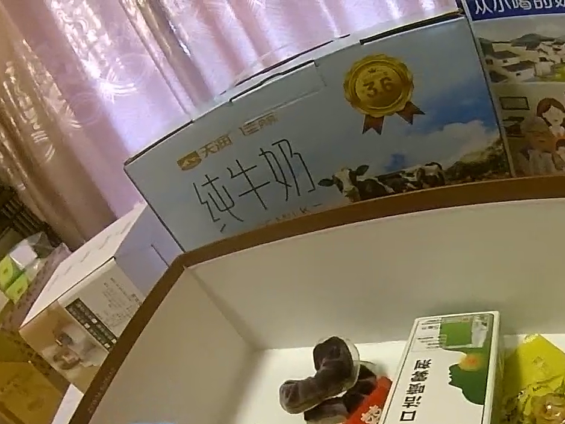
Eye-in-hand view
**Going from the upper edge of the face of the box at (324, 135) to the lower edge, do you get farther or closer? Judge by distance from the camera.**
Farther.

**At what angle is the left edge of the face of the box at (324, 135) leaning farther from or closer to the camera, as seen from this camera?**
Farther by 5°.

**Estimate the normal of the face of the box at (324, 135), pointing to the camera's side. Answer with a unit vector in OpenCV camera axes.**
[-0.14, 0.46, -0.88]

